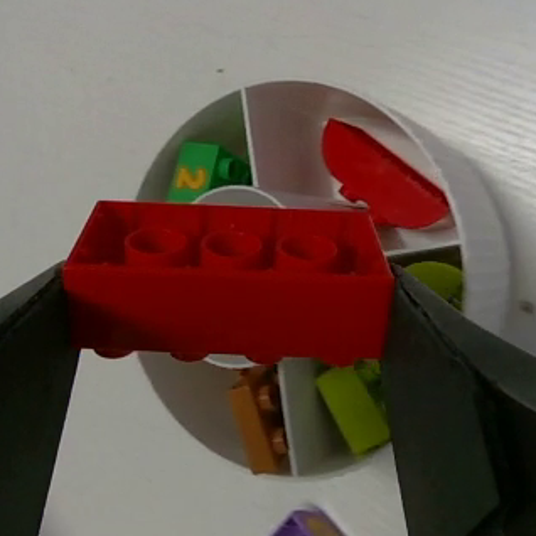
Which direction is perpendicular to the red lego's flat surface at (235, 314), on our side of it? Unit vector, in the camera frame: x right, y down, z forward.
x=0.02, y=0.53, z=-0.85
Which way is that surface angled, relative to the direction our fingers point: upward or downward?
Up
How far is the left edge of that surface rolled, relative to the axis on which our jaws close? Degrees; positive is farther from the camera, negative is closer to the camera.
-1
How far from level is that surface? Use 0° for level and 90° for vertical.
44°
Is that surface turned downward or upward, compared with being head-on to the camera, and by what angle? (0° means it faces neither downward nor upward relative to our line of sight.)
36° down
